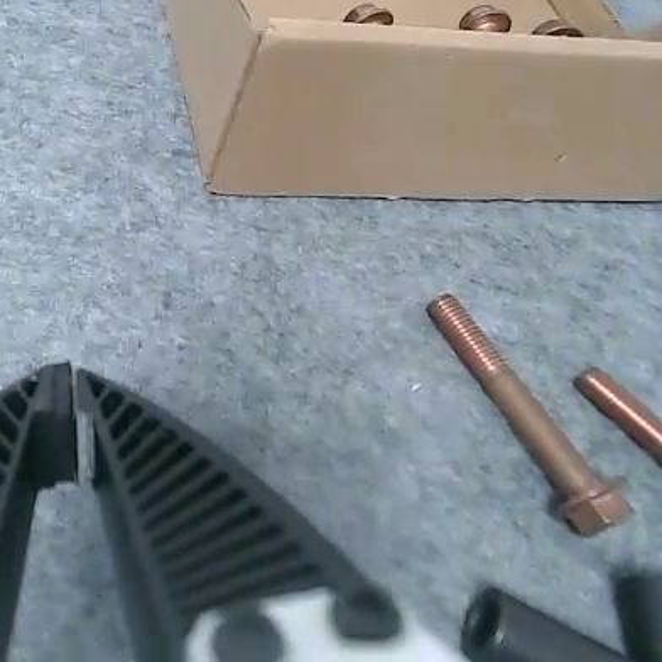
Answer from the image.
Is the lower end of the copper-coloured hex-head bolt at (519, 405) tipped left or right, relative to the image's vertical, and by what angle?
38° right
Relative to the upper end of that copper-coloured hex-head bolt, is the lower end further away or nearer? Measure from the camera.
nearer
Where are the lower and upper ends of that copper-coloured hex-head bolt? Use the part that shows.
(611, 527) and (435, 299)
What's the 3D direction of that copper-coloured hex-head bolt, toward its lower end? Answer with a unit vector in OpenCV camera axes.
x=0.48, y=0.78, z=-0.40
